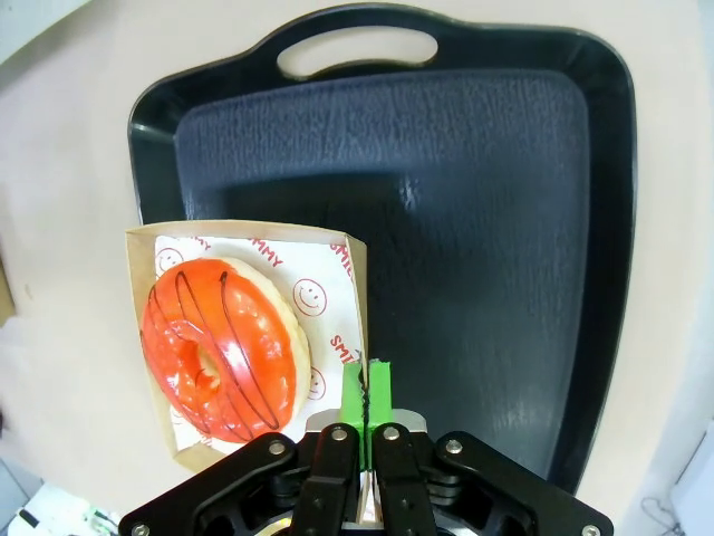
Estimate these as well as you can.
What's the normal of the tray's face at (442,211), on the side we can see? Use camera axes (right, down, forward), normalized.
(-0.19, 0.31, -0.93)

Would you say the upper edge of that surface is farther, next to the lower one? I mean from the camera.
No

